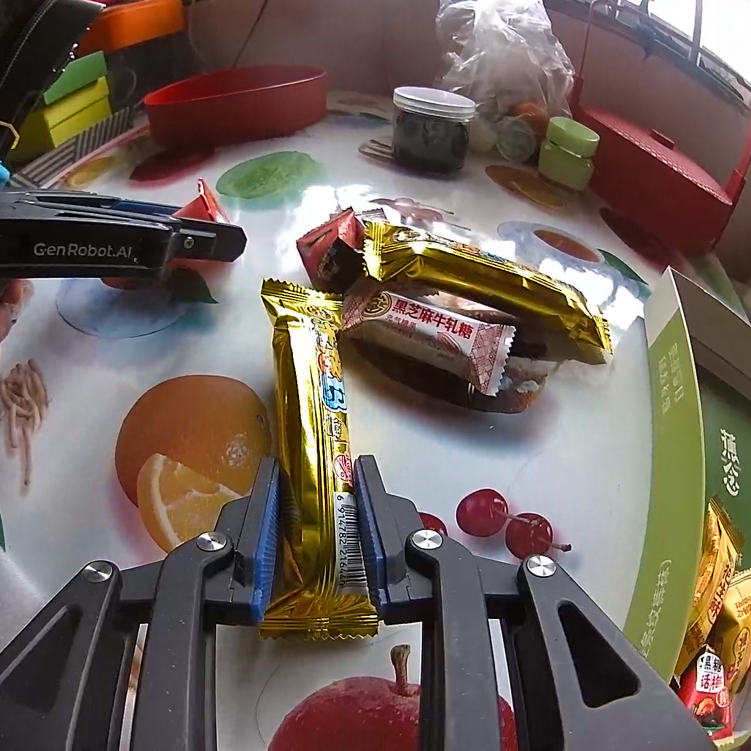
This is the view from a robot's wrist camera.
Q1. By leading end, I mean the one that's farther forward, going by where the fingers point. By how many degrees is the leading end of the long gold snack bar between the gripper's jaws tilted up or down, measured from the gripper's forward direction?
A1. 49 degrees up.

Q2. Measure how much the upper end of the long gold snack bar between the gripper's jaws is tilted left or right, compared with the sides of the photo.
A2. 3 degrees left.

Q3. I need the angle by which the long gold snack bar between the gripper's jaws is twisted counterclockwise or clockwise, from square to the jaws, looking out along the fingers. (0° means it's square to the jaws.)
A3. 3 degrees counterclockwise.

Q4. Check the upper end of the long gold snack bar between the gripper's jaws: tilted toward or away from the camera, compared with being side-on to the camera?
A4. Away.

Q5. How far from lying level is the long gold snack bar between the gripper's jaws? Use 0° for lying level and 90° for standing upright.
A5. 9 degrees.

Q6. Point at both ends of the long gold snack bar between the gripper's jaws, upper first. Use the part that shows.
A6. (307, 277) and (324, 639)

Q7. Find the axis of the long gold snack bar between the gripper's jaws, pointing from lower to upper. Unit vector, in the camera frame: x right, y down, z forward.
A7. (-0.11, -0.90, 0.41)

